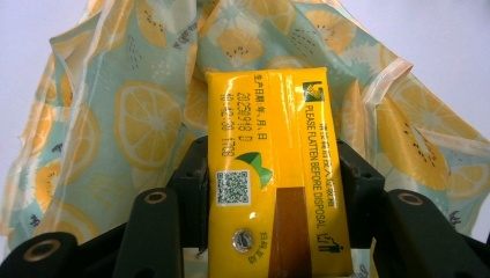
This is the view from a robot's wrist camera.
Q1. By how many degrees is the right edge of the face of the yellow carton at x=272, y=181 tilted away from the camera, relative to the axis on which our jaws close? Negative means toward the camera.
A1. -1

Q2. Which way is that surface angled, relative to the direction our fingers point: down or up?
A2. up

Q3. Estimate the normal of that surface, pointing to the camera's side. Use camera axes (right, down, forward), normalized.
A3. x=-0.01, y=-0.21, z=-0.98

